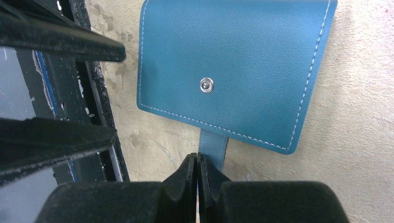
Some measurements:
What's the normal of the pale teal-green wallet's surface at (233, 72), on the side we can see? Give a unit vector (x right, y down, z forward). [-0.48, 0.15, -0.86]
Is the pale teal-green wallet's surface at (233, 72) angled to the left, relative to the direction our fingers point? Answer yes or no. Yes.
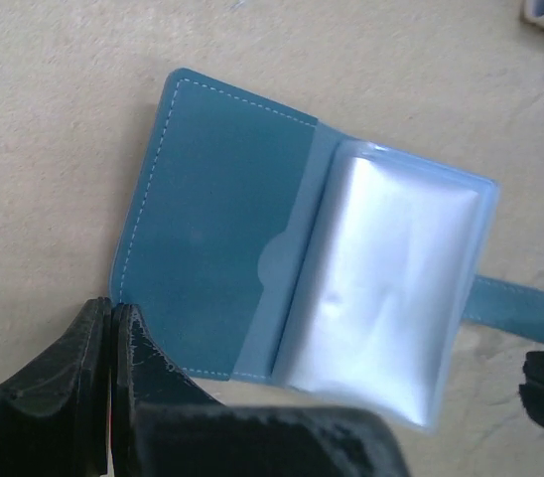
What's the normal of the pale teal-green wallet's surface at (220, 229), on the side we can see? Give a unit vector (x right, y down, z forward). [0.48, 0.19, -0.86]
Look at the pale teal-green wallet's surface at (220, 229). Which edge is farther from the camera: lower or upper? The lower edge.
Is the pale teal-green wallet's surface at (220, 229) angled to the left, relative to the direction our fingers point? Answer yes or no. No.
